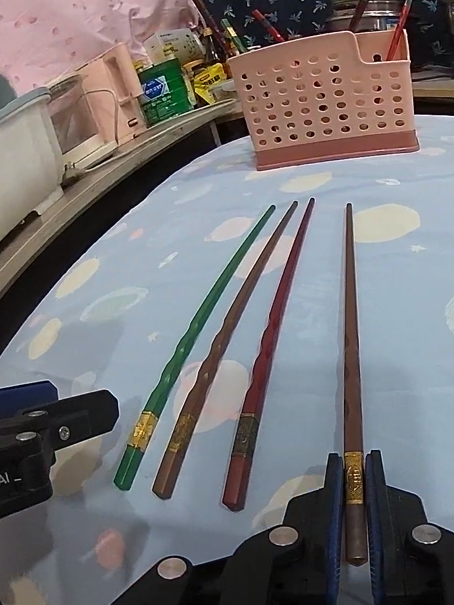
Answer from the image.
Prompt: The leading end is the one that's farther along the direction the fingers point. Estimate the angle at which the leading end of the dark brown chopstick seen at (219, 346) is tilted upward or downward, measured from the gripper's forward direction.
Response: Upward by 39 degrees

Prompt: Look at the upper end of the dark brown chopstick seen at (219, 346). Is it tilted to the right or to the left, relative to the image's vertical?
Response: To the right

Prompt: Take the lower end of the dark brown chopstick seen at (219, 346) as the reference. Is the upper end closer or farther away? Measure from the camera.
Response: Farther away

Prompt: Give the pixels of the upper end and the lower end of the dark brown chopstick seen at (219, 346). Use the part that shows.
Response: (296, 201) and (159, 498)

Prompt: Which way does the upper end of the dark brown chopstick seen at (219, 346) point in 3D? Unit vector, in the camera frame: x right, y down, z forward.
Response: x=0.35, y=-0.67, z=0.66

